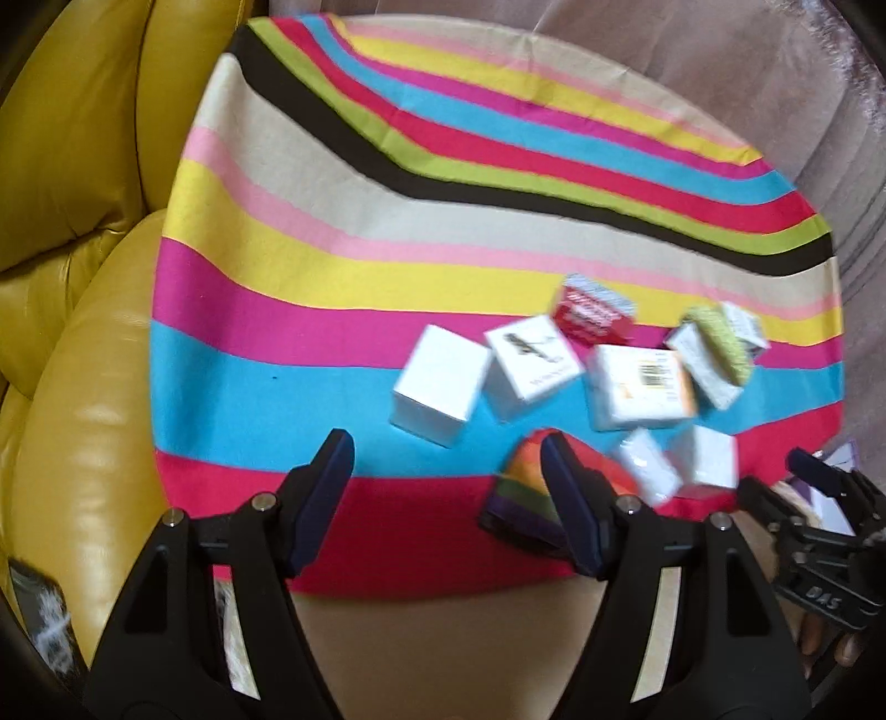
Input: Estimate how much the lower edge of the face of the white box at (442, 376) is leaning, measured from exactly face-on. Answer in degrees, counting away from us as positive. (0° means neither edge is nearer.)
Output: -26
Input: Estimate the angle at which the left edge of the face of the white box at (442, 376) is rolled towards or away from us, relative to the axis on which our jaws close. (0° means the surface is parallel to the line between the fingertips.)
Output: 7° towards
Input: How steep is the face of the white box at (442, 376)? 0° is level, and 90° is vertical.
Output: 1°
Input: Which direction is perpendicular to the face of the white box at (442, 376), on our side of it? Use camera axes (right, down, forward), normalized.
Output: (0.13, -0.48, -0.87)
